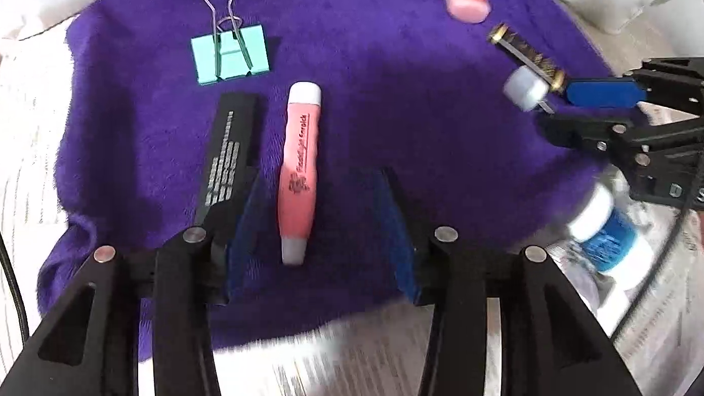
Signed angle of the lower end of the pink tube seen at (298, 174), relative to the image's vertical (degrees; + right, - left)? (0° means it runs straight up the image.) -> -6
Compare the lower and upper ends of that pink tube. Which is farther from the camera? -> upper
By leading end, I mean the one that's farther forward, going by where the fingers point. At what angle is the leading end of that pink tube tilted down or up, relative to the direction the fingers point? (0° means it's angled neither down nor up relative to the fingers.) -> 43° up
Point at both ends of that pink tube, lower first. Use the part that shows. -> (290, 265) and (308, 82)
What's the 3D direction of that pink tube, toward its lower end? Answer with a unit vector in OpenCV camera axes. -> (-0.03, 0.97, -0.24)
